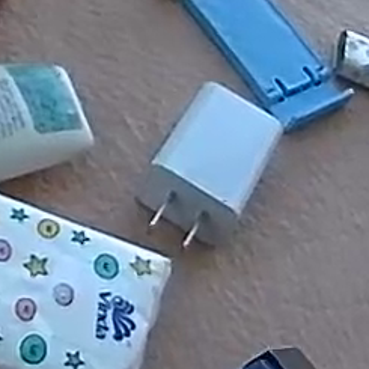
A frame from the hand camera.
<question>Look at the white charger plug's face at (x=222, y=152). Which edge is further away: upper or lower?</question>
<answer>upper</answer>
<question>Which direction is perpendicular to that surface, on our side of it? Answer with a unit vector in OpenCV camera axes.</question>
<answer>(0.31, -0.55, -0.78)</answer>
